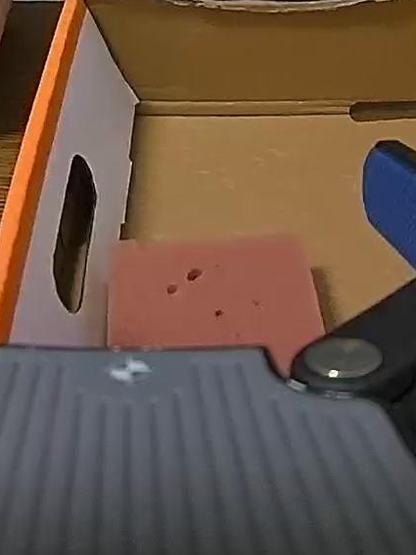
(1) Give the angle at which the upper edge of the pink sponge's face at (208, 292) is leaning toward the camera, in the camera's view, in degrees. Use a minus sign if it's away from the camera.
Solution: -36
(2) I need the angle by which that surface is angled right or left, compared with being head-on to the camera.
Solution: Right by 2 deg.
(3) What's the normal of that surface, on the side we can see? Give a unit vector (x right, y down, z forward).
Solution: (0.02, -0.60, -0.80)
